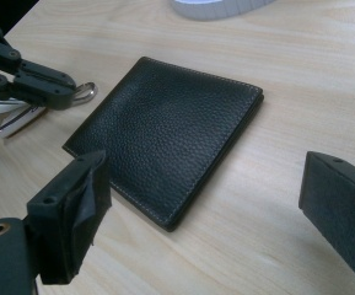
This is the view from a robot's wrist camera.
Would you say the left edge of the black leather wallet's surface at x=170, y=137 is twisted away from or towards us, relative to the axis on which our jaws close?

Away from us

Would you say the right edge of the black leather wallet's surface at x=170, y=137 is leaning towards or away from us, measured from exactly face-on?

Towards us

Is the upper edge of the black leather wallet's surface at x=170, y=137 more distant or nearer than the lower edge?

More distant

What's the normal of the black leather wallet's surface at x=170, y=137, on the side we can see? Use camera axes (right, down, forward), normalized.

[-0.39, -0.49, -0.78]

